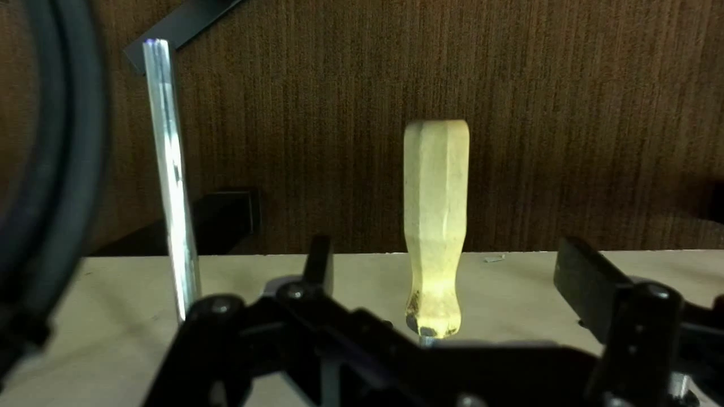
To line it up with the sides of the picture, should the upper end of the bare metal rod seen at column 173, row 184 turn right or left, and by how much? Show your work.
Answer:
Ends: upper column 154, row 38; lower column 192, row 320
Result: Turn it 8 deg right.
